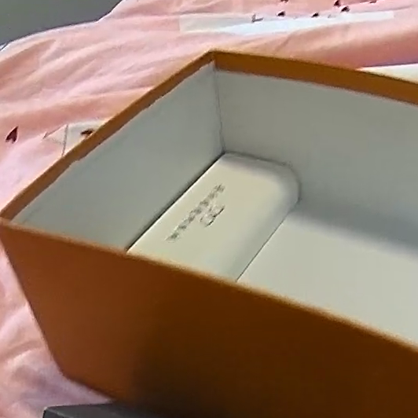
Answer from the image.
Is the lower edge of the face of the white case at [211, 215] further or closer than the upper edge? closer
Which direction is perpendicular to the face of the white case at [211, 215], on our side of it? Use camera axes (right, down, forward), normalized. (-0.03, -0.79, -0.61)
